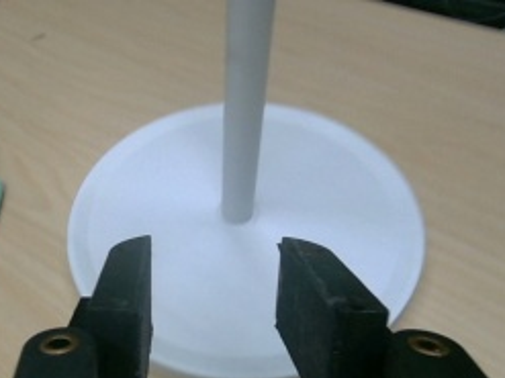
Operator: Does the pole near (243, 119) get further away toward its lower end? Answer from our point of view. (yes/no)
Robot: yes
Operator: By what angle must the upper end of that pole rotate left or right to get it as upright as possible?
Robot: turn it 1° left
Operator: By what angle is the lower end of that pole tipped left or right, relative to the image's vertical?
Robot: 3° left
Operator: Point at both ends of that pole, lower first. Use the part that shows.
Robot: (237, 223) and (250, 0)
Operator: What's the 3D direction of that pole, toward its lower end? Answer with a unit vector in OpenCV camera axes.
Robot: (-0.06, 0.68, 0.73)
